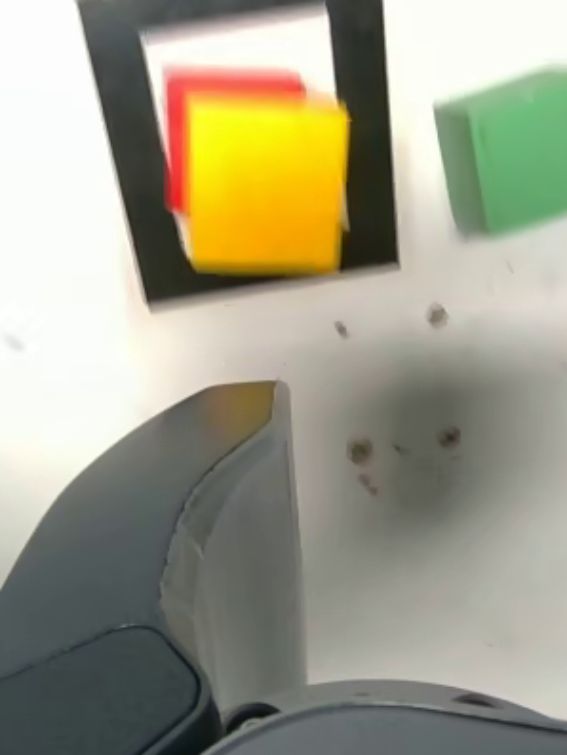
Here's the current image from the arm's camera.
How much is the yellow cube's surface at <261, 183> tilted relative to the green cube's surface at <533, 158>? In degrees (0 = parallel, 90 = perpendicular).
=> 2 degrees
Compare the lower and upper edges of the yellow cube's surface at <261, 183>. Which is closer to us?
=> the upper edge
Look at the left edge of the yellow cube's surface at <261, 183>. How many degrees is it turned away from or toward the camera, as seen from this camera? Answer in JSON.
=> {"direction": "toward", "degrees": 5}
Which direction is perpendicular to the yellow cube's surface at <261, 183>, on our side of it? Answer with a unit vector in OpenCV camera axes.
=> [0.11, 0.40, -0.91]
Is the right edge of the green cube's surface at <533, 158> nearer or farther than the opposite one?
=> farther
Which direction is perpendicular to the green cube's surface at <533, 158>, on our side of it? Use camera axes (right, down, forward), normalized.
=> [0.11, 0.37, -0.92]
